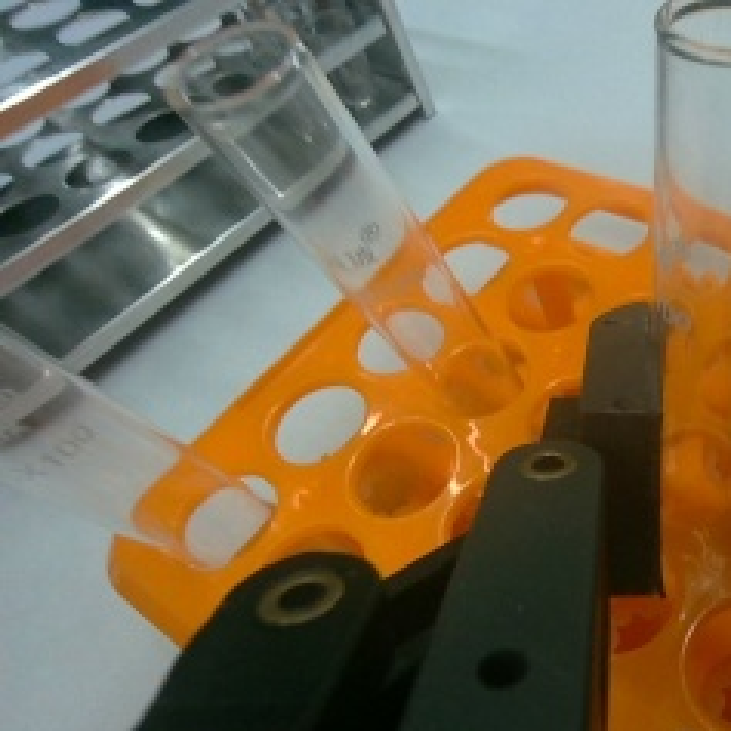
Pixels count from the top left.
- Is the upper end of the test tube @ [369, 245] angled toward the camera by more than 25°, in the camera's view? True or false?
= true
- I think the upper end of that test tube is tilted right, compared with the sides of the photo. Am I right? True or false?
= false
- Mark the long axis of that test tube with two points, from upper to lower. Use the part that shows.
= [209, 36] and [496, 411]
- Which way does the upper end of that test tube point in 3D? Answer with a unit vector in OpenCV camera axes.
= [-0.47, -0.51, -0.72]
